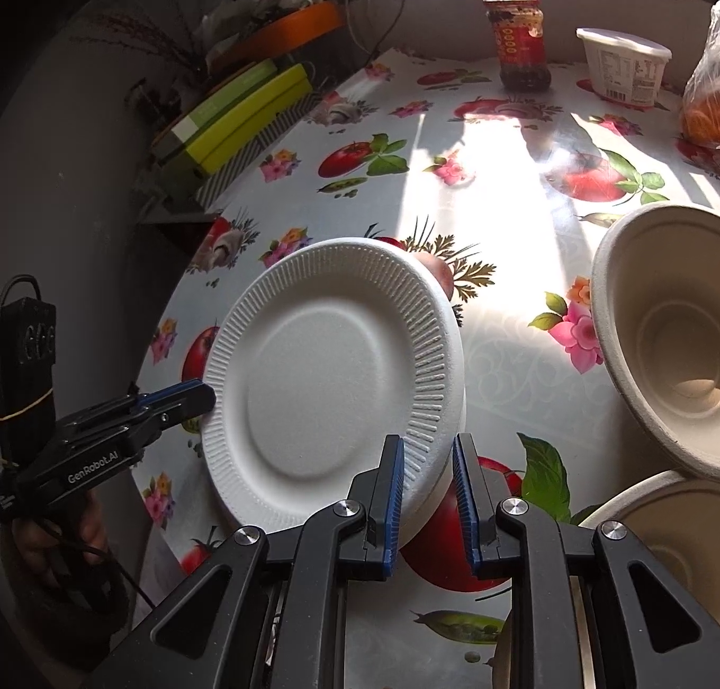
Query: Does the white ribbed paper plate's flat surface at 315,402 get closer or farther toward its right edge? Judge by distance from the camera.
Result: Closer.
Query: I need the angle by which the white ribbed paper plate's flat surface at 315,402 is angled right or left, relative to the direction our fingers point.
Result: 23° left.
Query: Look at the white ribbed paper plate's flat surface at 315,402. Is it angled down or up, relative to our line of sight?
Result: Up.
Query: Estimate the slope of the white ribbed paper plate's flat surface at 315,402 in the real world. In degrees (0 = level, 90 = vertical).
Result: 6°.
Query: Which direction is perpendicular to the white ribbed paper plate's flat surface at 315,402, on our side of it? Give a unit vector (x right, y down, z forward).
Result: x=-0.49, y=-0.35, z=-0.80
